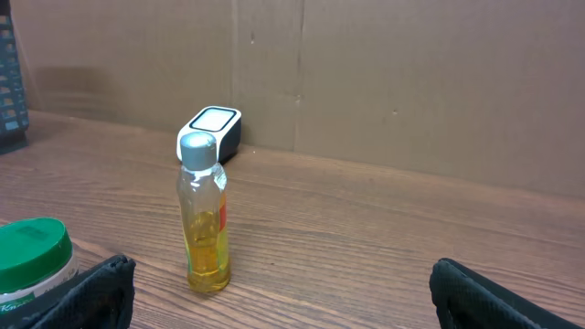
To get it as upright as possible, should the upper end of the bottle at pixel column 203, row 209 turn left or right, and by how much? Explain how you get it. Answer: Ends: upper column 197, row 132; lower column 210, row 291
Axis, lower to upper (right, down, forward): x=0.03, y=-0.94, z=-0.34
Up: x=0.06, y=-0.90, z=-0.43
Result: 0 deg
